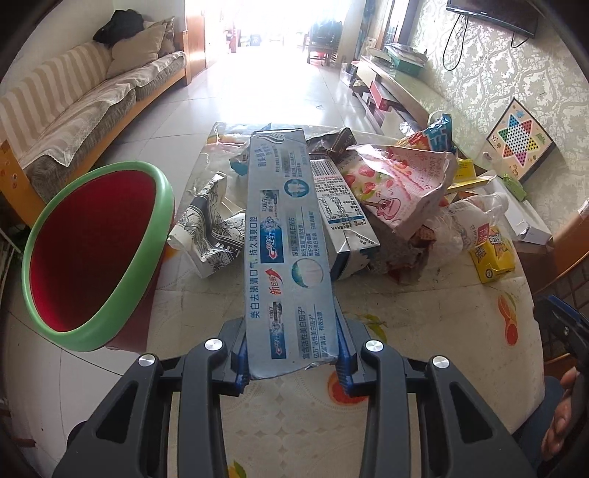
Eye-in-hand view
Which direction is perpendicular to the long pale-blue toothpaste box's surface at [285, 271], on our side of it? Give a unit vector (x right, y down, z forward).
x=0.09, y=-0.48, z=-0.87
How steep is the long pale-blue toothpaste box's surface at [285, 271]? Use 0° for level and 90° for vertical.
5 deg.
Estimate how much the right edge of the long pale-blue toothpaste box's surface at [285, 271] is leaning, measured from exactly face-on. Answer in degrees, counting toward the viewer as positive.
-3
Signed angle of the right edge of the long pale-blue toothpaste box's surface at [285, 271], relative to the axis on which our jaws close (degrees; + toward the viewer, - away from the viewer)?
-5
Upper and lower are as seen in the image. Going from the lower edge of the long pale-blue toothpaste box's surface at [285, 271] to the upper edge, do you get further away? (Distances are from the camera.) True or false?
True.
